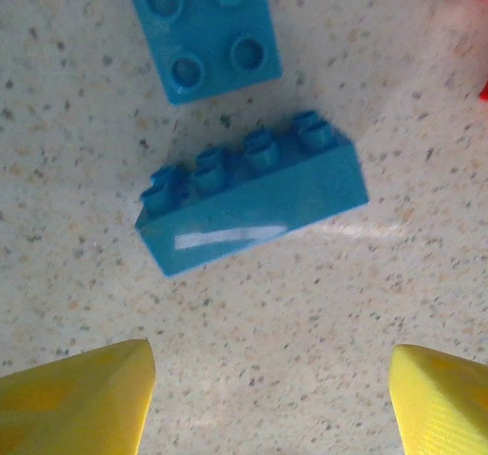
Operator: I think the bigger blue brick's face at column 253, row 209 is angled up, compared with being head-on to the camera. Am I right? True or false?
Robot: false
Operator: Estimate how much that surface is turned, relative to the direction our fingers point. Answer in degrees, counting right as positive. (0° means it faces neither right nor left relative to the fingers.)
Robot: 6
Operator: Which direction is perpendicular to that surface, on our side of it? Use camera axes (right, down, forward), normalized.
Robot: [0.03, 0.43, -0.90]
